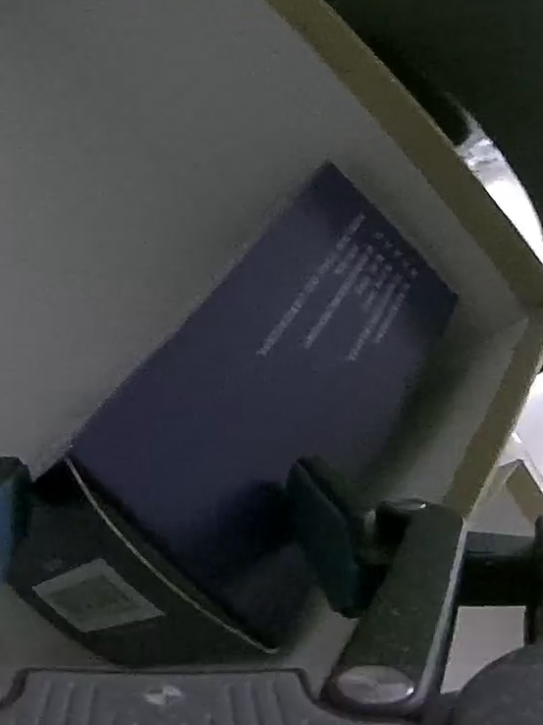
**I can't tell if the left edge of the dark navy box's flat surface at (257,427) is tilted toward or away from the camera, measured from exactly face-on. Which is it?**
Toward.

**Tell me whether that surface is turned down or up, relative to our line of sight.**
Up.

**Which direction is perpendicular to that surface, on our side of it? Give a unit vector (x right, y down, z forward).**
x=0.57, y=-0.42, z=-0.71

